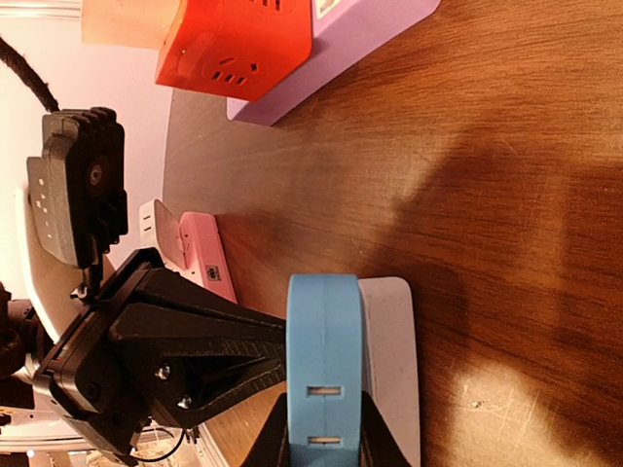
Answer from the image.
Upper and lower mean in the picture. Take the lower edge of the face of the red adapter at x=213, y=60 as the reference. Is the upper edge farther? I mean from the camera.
no
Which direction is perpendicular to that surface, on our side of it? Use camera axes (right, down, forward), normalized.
(0.03, 1.00, -0.07)
